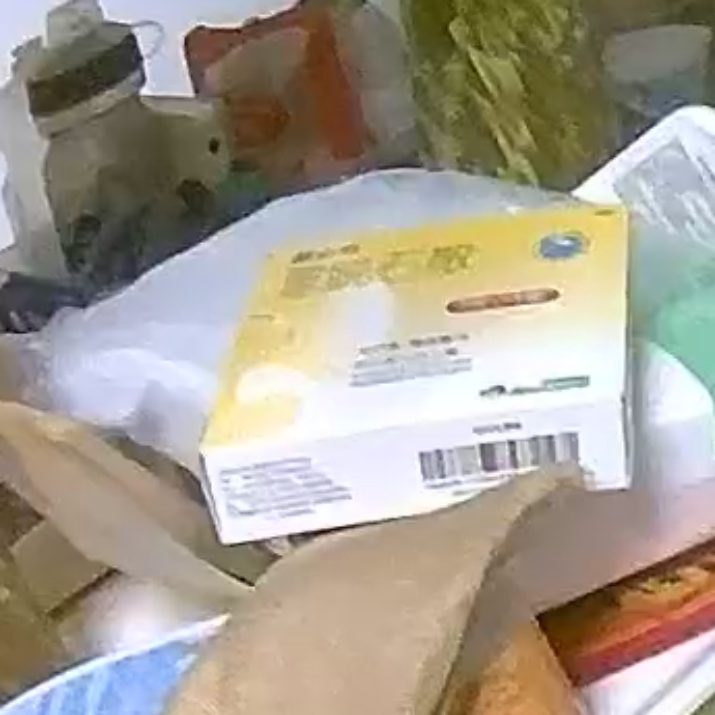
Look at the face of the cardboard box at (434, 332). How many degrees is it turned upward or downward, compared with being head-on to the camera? 59 degrees upward
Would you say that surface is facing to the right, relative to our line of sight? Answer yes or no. no
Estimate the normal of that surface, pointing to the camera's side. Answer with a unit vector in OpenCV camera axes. x=-0.19, y=-0.84, z=-0.51
